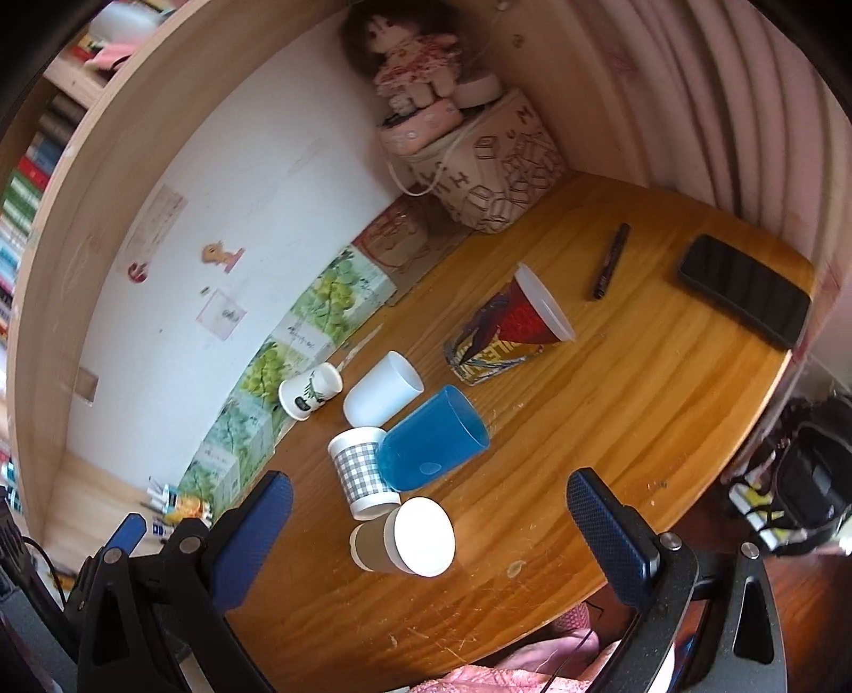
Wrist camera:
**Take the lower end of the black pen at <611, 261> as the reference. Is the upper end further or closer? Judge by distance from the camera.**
further

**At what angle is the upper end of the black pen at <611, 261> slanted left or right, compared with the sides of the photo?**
right by 21 deg

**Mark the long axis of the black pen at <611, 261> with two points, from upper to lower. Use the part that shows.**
<625, 223> and <596, 299>

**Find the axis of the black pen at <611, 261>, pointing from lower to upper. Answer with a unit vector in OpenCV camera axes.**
(0.53, -0.83, 0.19)

